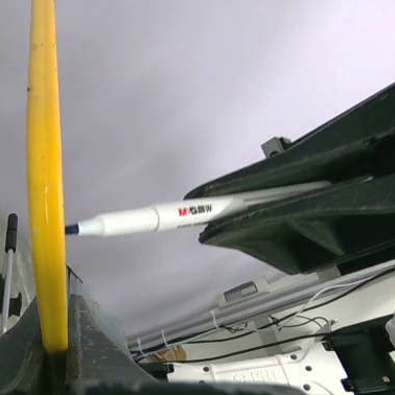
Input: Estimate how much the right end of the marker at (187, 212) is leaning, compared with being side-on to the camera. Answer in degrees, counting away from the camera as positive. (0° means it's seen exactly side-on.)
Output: 38
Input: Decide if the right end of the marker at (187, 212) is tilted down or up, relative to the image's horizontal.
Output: Up
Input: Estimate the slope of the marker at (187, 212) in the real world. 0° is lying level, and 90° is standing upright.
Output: 48°
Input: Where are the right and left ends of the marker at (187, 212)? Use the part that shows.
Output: (330, 185) and (65, 235)
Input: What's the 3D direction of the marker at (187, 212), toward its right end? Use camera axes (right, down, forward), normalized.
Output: [0.80, -0.13, 0.59]
